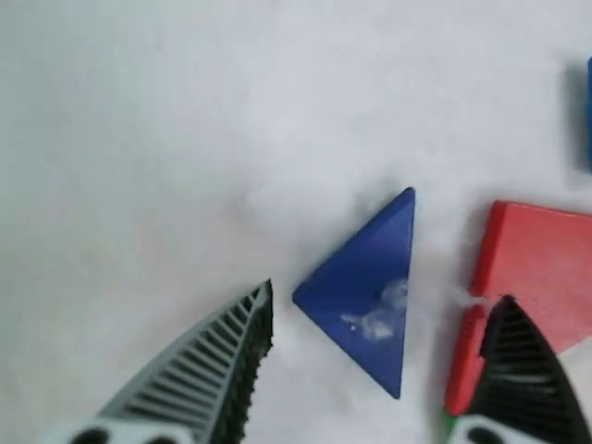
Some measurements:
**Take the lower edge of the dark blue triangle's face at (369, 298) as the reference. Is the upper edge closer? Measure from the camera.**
Yes

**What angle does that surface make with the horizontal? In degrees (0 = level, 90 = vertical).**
2°

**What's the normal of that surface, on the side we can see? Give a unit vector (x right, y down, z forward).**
x=0.00, y=0.17, z=-0.99

